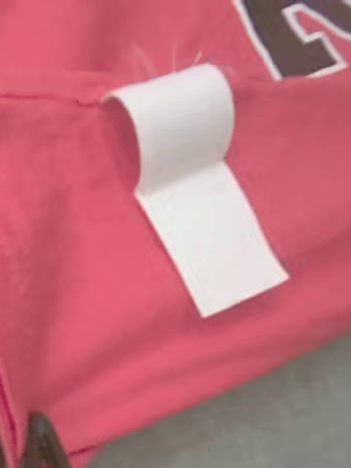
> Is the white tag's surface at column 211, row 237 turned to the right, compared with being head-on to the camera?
Yes
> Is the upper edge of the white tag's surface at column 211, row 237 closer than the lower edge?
No
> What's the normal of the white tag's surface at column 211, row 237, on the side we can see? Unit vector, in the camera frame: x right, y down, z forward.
x=0.37, y=-0.37, z=-0.85
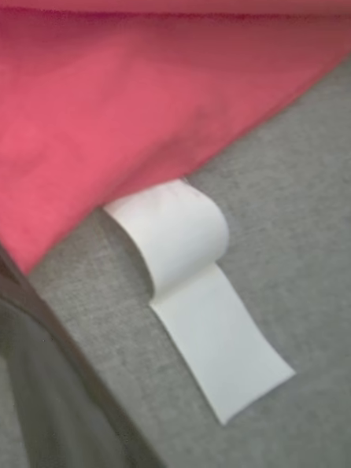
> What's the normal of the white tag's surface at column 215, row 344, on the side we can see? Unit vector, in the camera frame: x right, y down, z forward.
x=0.64, y=-0.23, z=-0.73
